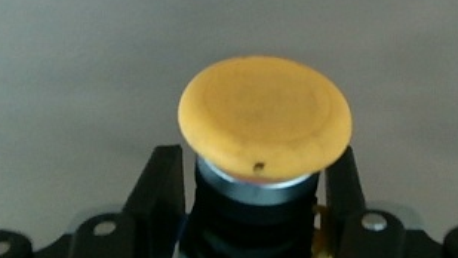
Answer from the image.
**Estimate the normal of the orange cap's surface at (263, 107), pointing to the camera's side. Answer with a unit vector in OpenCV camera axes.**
[0.07, -0.71, -0.70]

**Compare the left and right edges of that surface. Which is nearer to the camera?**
the left edge

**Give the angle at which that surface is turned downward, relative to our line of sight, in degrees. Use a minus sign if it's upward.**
-48

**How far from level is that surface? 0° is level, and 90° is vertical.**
77 degrees

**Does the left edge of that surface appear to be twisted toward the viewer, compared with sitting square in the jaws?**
yes

